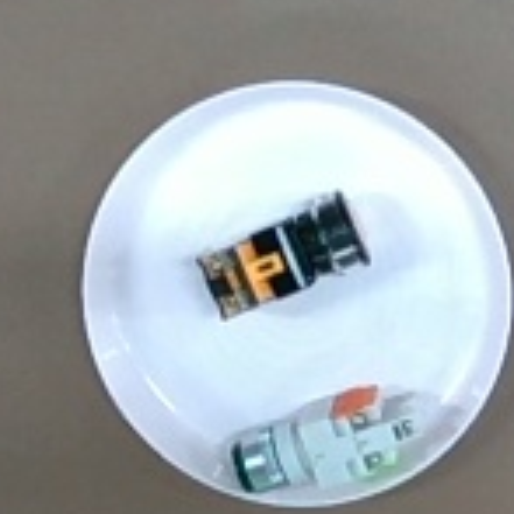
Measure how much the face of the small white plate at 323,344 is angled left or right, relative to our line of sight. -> 5° left
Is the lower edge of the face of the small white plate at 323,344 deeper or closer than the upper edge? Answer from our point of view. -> deeper
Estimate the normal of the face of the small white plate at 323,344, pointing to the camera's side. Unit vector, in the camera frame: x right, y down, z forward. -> [-0.14, 0.15, -0.98]
